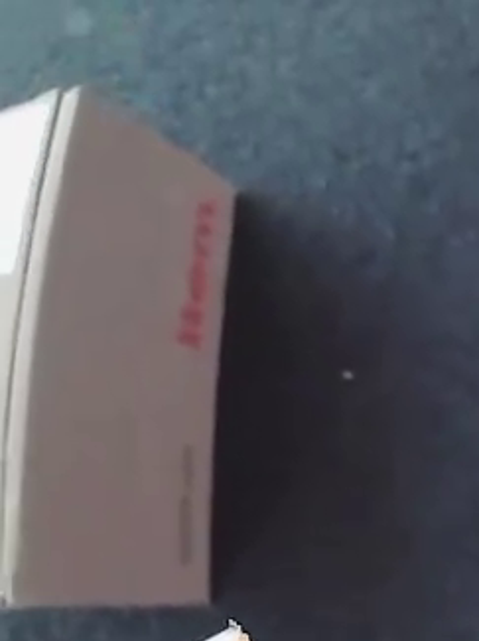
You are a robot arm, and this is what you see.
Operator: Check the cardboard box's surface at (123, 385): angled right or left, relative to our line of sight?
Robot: Right.
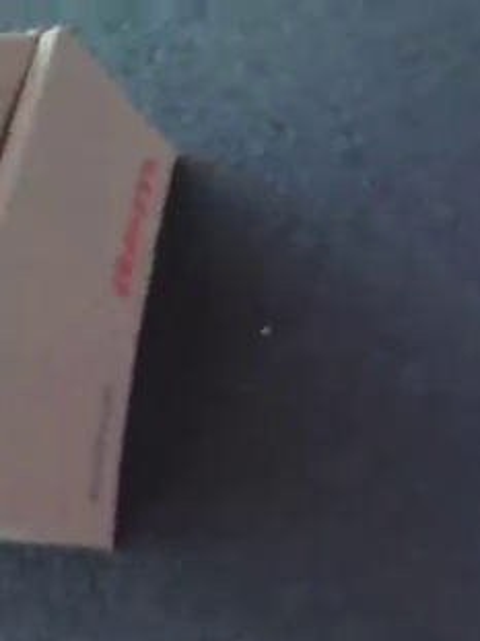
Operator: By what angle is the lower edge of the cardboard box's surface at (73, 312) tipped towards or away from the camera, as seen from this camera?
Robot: 0 deg.
